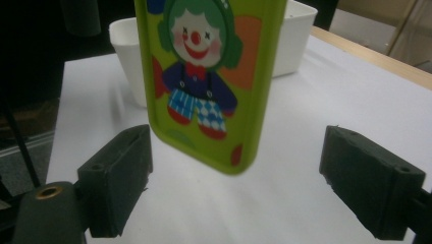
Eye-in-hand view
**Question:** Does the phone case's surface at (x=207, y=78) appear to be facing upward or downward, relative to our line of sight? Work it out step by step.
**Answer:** Normal (right, down, forward): [-0.54, 0.40, -0.74]
Result: downward

